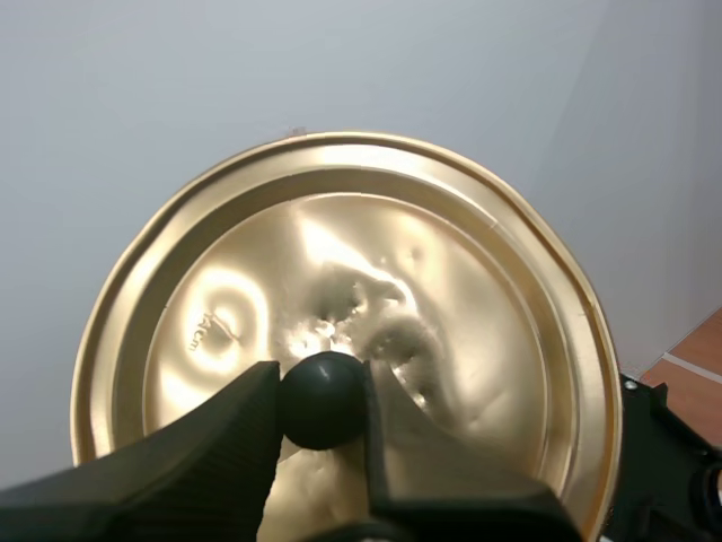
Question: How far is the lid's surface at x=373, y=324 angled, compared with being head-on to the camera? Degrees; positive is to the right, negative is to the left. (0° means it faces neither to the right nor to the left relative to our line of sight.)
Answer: -1

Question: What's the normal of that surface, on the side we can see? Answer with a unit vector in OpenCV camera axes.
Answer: x=-0.05, y=-0.17, z=-0.98

